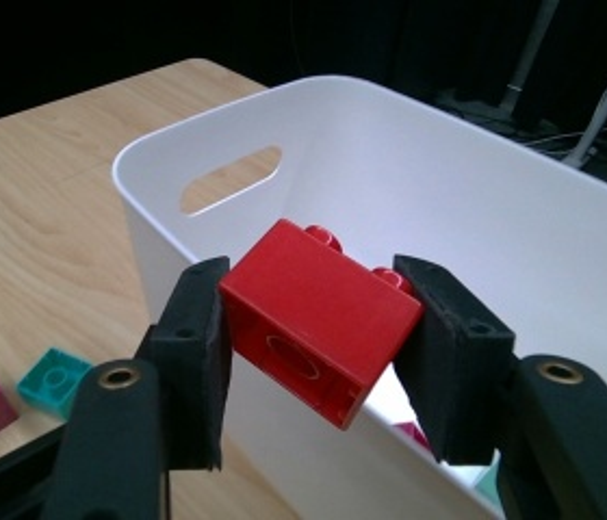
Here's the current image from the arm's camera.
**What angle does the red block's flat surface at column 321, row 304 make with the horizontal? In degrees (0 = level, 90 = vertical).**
16 degrees

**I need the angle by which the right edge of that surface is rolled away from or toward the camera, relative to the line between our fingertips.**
0 degrees

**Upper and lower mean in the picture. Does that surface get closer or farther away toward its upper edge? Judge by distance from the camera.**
farther away

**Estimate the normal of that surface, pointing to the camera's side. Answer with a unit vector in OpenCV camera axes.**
[0.07, -0.50, -0.86]

